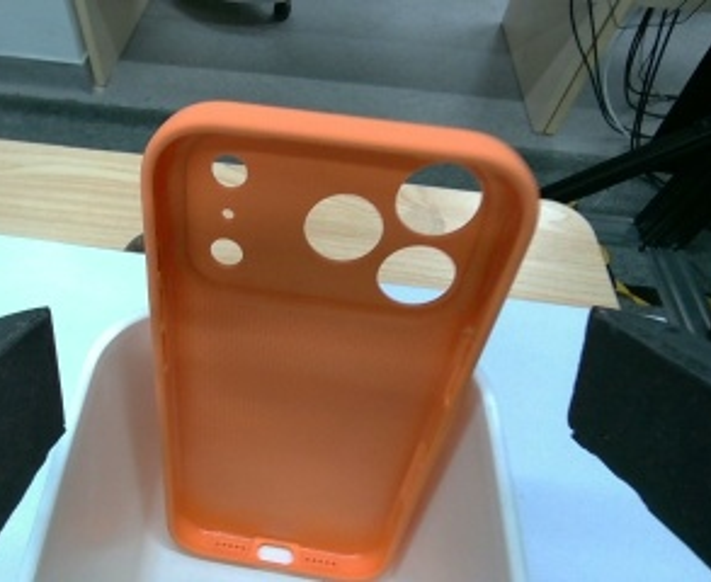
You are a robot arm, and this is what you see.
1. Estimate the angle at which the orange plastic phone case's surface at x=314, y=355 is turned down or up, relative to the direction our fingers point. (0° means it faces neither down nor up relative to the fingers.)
17° down
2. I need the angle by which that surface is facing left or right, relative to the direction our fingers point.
9° left
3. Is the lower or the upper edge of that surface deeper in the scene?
lower
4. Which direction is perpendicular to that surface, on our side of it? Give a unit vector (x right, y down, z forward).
(-0.01, 0.57, -0.82)
